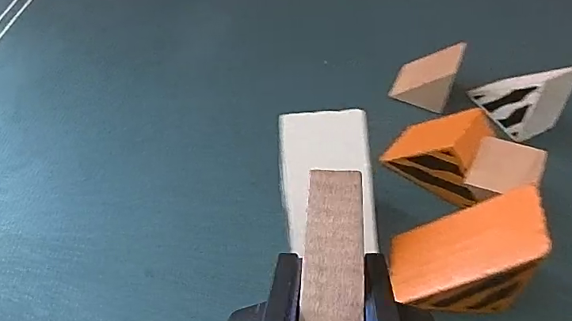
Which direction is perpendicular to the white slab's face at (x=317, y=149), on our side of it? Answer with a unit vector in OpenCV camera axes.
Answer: (0.02, -0.01, -1.00)
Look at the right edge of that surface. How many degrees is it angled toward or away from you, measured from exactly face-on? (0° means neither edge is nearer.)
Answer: Away by 5°
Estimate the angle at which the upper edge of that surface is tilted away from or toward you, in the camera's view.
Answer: Away by 2°
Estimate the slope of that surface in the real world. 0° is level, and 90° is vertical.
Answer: 42°
